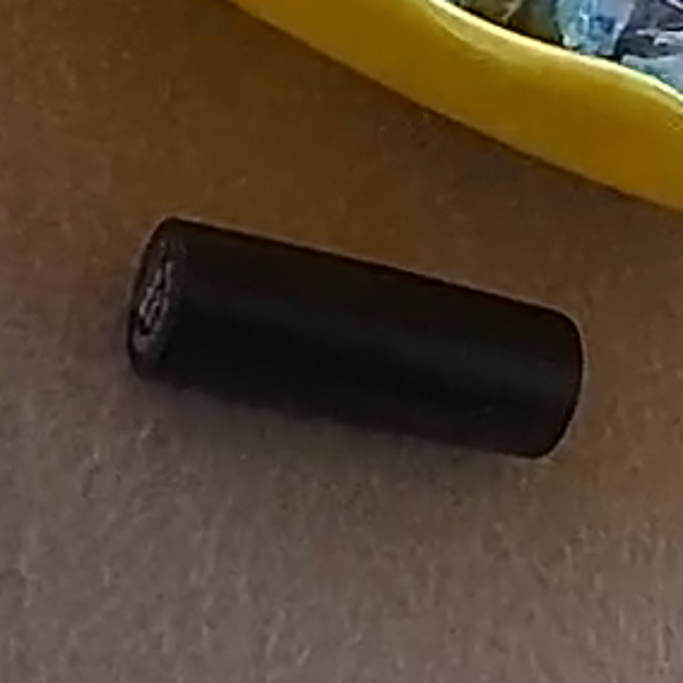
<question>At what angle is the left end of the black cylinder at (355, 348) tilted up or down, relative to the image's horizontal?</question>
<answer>up by 16°</answer>
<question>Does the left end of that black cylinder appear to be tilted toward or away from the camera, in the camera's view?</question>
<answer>toward</answer>
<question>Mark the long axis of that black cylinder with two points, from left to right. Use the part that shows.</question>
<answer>(130, 286) and (577, 413)</answer>
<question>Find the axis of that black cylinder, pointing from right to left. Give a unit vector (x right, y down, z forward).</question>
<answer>[-0.88, -0.24, -0.40]</answer>
